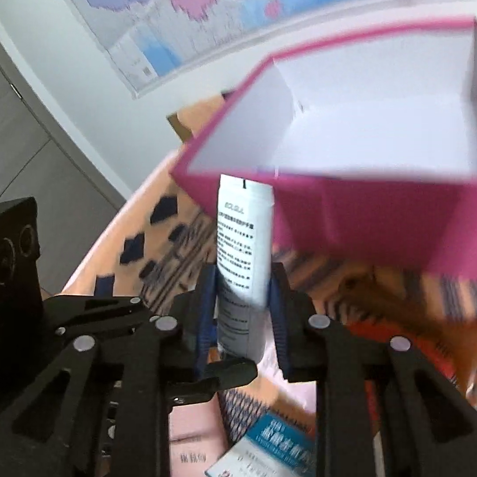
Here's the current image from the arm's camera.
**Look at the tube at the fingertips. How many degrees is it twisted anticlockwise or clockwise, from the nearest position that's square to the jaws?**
clockwise by 3°

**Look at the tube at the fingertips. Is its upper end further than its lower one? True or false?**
false

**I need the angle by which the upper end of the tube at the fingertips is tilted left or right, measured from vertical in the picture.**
right by 4°

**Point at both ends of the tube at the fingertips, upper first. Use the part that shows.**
[250, 176] and [236, 362]

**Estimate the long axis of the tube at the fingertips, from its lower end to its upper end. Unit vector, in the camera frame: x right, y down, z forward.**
(0.06, -0.94, -0.34)

